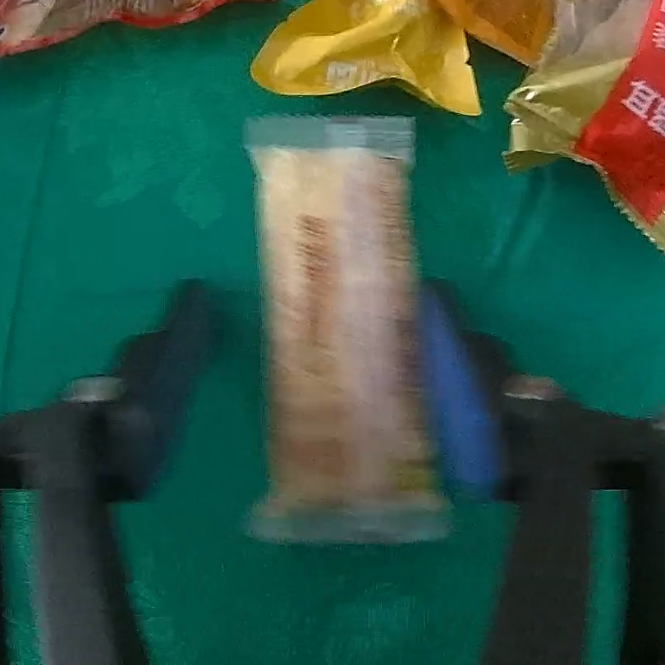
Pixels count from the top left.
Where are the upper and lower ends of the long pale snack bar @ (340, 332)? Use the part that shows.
(327, 113) and (351, 548)
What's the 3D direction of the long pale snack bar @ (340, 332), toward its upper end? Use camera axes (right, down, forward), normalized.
[-0.05, -1.00, 0.05]
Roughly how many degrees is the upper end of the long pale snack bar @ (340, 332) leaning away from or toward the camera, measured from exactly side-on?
Away by 4°
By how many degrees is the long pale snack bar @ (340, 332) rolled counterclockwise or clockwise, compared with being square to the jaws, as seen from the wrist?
Counterclockwise by 3°
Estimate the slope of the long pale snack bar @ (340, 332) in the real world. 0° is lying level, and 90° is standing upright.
5°
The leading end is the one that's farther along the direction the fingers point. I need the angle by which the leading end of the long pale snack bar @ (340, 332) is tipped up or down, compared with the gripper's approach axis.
Up by 52°
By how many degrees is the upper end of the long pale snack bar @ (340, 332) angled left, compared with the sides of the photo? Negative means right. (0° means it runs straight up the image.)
3
